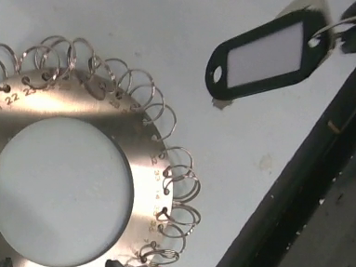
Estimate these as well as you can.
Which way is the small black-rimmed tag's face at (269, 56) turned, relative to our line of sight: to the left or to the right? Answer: left
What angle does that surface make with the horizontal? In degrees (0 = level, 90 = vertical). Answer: 87 degrees
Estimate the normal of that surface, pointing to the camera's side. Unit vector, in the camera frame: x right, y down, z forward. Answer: [-0.77, 0.09, -0.63]
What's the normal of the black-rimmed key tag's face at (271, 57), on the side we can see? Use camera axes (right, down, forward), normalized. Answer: [-0.77, 0.09, -0.63]
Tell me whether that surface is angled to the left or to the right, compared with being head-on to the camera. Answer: left
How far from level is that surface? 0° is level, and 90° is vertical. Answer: 87 degrees
